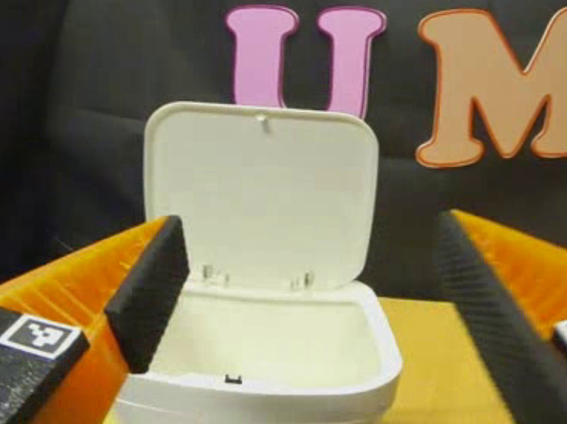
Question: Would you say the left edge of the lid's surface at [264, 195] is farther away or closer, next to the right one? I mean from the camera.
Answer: farther away

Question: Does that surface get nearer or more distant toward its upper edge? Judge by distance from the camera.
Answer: nearer

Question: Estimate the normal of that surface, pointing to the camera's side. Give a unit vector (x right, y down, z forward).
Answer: x=-0.09, y=0.41, z=-0.91

